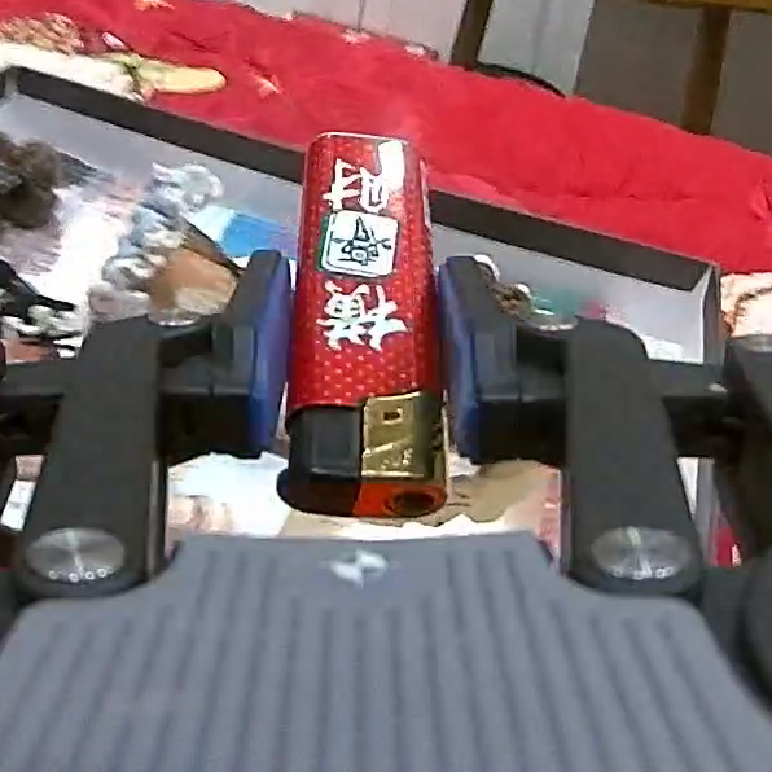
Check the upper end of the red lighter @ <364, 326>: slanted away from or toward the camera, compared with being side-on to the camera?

Away from the camera.

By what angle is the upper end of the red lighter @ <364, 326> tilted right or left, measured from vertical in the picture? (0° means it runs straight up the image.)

2° left.

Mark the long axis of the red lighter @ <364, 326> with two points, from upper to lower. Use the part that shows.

<358, 132> and <370, 518>

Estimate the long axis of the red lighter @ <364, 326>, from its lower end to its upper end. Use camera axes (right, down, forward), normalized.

(-0.04, -0.81, 0.59)

